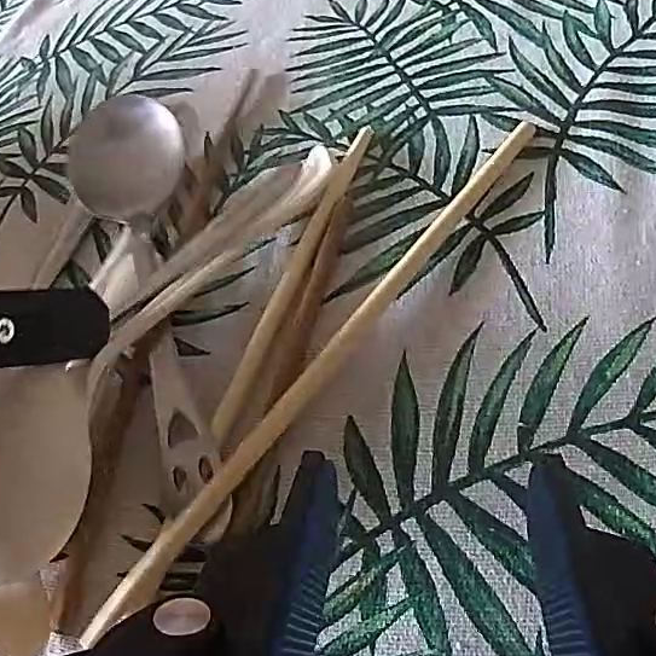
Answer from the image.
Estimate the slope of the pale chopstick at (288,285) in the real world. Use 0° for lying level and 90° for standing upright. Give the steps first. Ends: lower (214,445); upper (367,128)
Axis, upper to lower (right, down, forward): [-0.36, 0.82, -0.45]
Up: [-0.26, -0.55, -0.79]
Result: 0°
